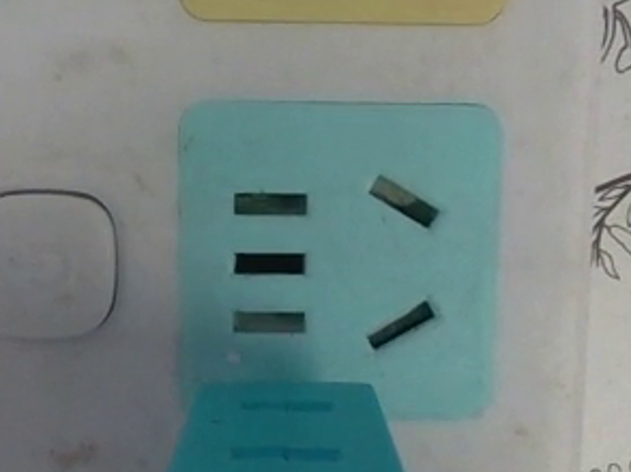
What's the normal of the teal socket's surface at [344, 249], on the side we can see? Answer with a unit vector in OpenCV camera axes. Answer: [0.11, 0.06, -0.99]
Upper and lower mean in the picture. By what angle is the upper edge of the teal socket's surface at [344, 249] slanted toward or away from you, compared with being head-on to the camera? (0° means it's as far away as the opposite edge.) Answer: Toward me by 4 degrees
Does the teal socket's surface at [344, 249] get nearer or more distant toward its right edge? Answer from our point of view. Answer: More distant
